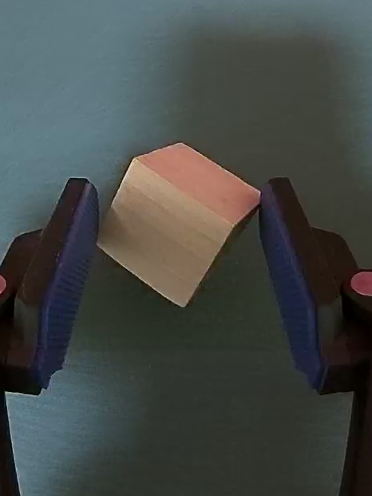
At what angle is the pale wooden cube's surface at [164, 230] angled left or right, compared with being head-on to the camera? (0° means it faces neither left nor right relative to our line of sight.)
left by 27°
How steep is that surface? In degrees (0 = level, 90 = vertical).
50°
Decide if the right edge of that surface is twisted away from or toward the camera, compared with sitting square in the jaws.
toward
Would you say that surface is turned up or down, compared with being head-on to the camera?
down
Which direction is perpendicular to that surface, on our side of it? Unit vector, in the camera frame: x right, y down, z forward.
x=-0.39, y=0.34, z=-0.86
